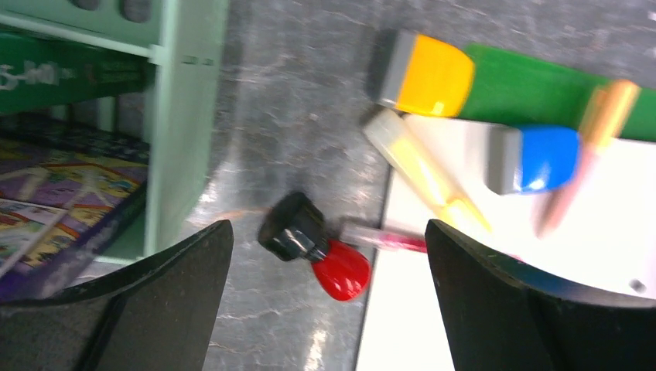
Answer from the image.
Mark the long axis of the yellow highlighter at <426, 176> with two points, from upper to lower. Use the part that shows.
<375, 116> and <481, 239>
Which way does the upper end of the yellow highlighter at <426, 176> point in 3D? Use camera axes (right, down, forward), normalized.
[-0.68, -0.71, -0.19]
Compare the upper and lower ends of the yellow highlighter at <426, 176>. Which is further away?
Lower.
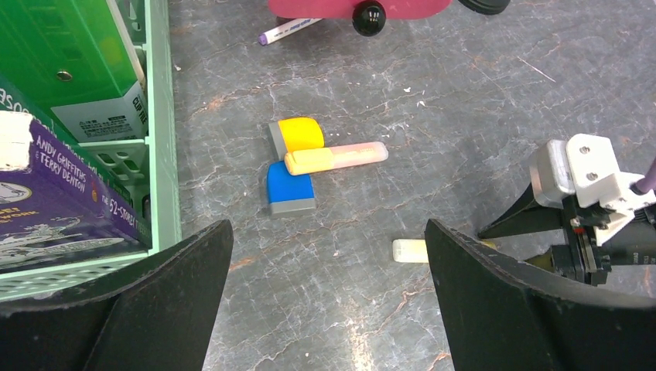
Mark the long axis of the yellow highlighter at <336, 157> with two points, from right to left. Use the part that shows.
<387, 150> and <284, 165>
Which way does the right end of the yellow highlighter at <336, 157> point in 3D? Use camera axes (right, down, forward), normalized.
[0.83, -0.16, 0.53]
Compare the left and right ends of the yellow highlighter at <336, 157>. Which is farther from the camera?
Right.
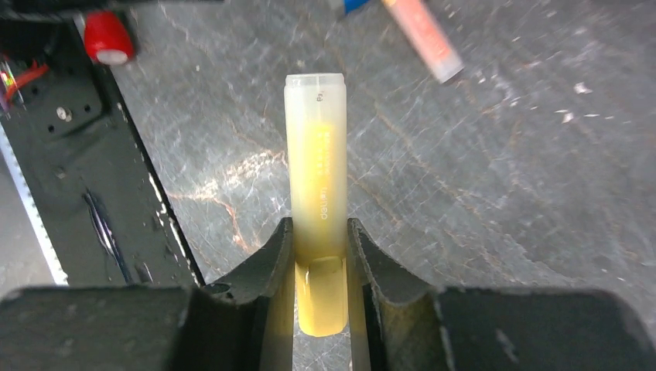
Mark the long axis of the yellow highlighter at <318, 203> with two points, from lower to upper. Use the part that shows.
<321, 336> and <316, 74>
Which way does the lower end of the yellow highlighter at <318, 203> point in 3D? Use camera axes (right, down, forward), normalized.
[0.01, 0.96, 0.29]
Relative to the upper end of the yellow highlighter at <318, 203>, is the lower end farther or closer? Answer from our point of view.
Farther.
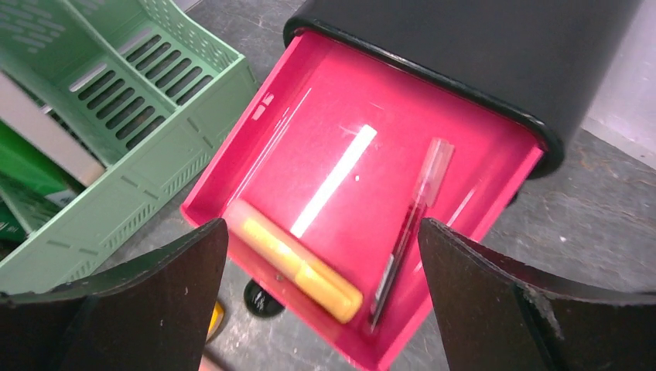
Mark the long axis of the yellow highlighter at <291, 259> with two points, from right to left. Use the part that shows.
<356, 311> and <226, 207>
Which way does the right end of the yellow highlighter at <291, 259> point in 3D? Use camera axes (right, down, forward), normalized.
[0.79, 0.55, -0.27]
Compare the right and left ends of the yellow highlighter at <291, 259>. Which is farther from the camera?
Left.
